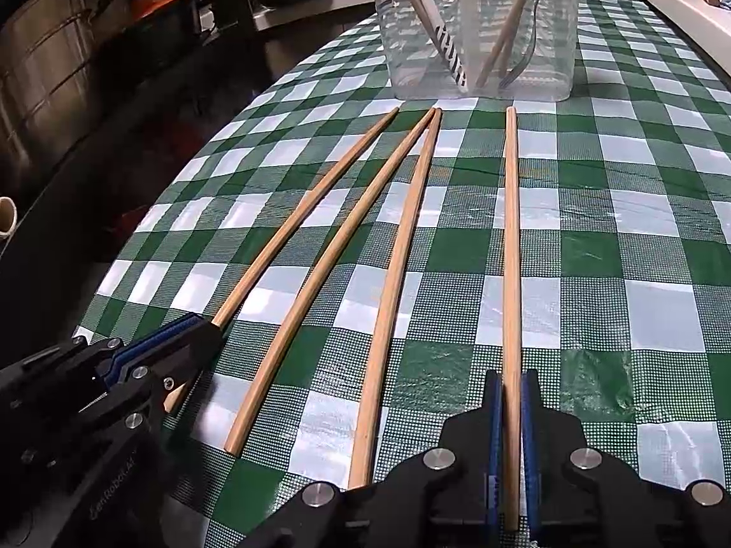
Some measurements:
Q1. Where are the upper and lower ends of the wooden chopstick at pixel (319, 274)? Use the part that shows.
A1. (434, 109) and (231, 454)

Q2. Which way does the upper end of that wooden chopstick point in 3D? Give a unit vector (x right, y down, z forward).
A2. x=0.41, y=-0.76, z=0.51

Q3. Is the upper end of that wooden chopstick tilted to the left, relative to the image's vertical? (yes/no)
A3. No

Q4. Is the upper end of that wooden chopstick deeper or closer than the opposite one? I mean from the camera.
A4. Deeper

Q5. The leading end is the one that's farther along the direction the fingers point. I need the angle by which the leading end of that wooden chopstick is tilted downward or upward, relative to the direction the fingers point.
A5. 38 deg up

